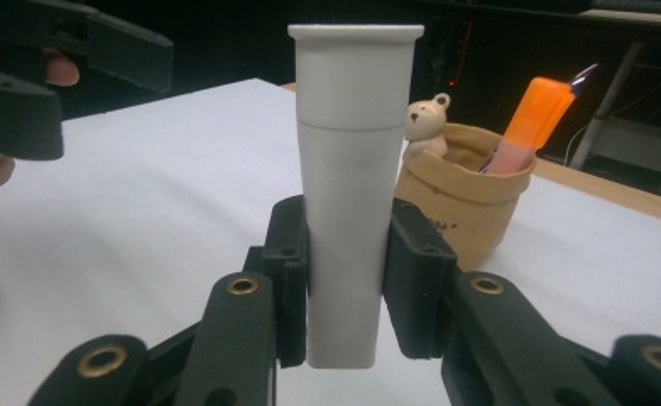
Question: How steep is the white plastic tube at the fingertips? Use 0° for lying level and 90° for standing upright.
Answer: 82 deg

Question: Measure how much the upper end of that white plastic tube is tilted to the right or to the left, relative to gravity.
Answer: Left by 4 deg

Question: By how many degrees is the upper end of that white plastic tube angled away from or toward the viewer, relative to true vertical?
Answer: Away by 6 deg

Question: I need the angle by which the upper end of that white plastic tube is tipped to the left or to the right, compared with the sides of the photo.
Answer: Right by 3 deg

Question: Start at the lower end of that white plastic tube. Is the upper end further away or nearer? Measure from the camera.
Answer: Nearer

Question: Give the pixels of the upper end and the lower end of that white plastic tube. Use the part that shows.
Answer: x=360, y=25 and x=340, y=369

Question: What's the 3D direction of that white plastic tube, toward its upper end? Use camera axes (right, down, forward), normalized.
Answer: (0.03, -0.89, -0.45)

